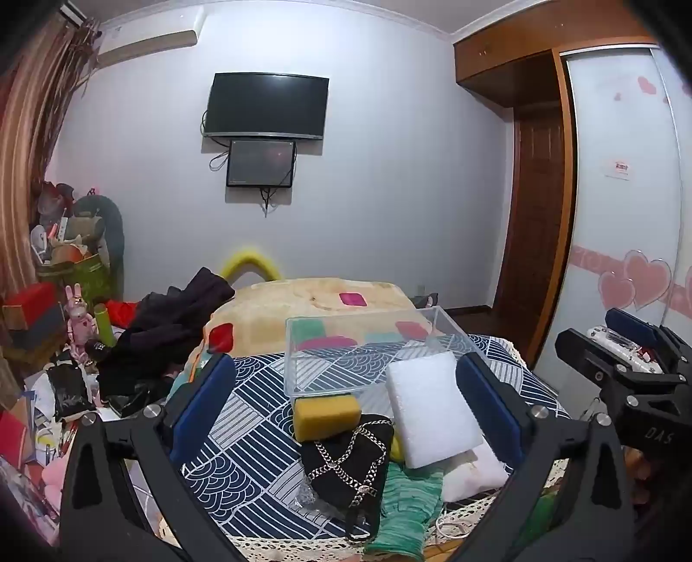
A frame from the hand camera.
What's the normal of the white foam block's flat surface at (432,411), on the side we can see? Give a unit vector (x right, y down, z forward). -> x=0.05, y=-0.64, z=-0.77
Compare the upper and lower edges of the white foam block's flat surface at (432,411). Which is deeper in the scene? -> the upper edge
